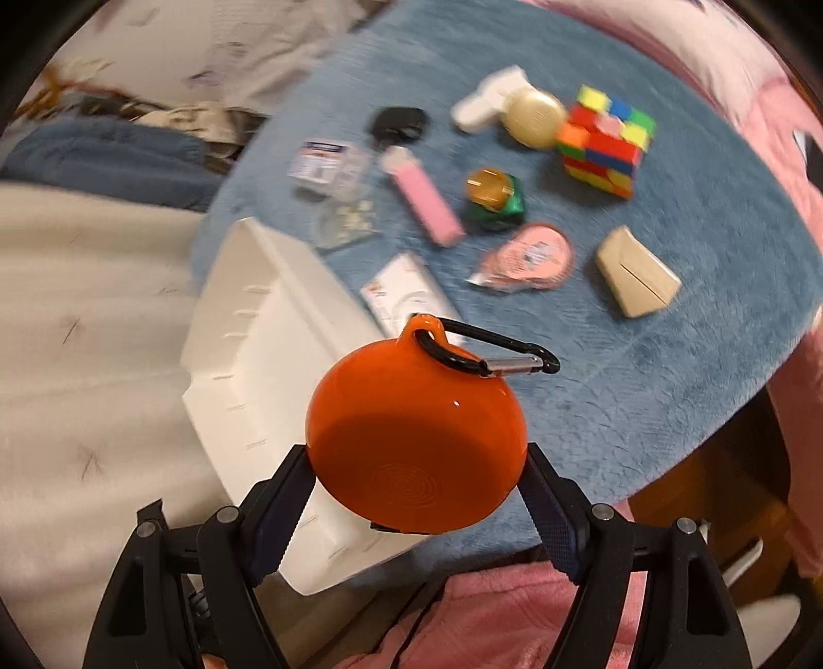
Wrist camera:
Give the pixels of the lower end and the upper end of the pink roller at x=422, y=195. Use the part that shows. x=453, y=245 and x=389, y=147
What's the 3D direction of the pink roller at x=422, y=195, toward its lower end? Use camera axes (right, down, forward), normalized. [0.45, 0.88, -0.17]
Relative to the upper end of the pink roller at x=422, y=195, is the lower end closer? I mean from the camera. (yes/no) yes
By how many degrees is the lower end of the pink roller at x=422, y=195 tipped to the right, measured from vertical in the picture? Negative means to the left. 33
